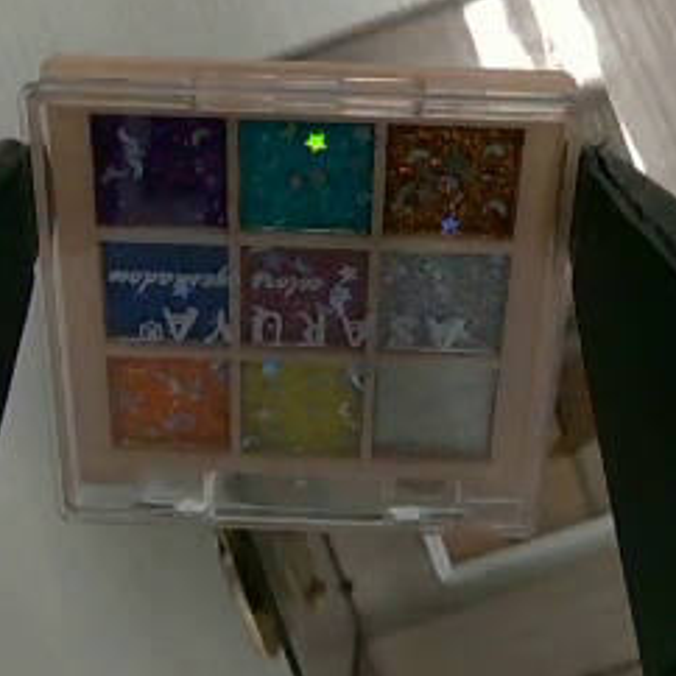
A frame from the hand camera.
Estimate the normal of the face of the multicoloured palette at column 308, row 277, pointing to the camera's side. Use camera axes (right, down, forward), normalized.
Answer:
x=-0.01, y=0.61, z=-0.79
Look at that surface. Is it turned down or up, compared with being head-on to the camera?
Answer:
down
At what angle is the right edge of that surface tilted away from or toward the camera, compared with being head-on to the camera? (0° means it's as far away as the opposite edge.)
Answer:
toward the camera by 3 deg
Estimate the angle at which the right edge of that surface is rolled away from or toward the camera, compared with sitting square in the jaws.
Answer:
0 deg
